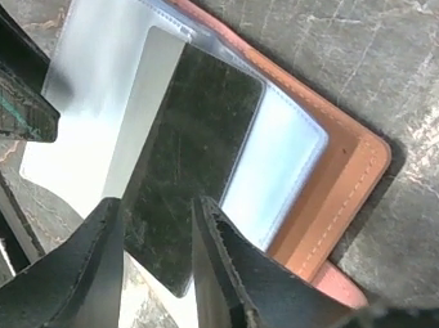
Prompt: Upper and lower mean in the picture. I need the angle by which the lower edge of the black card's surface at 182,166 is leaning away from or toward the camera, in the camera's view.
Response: Away by 6°.

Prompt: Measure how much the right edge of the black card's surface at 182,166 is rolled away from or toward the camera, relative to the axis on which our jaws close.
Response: Toward by 46°.

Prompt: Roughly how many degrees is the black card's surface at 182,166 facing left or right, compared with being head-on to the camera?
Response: Left by 44°.

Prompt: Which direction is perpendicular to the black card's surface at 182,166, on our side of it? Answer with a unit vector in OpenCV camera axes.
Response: x=-0.64, y=0.07, z=-0.76

